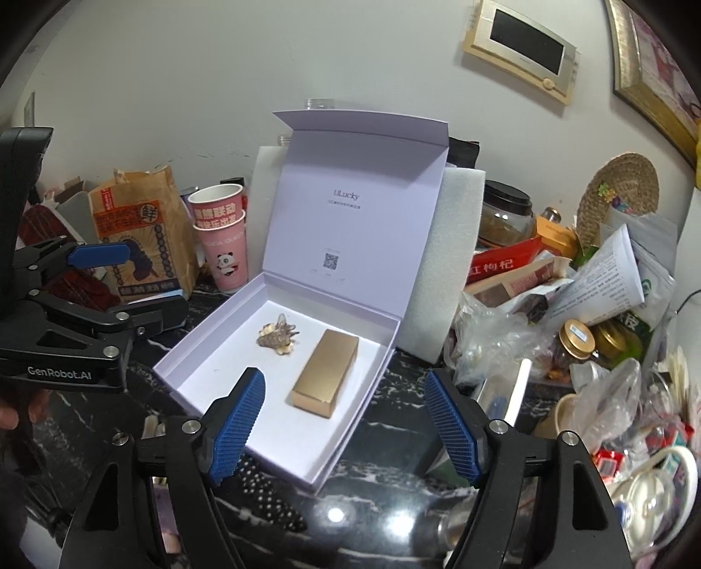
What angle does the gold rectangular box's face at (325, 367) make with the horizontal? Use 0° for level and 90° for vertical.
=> 1°
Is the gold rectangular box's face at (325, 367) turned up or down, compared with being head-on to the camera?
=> up
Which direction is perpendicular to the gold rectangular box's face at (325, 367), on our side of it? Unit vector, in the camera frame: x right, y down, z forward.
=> (0.05, -0.80, -0.60)
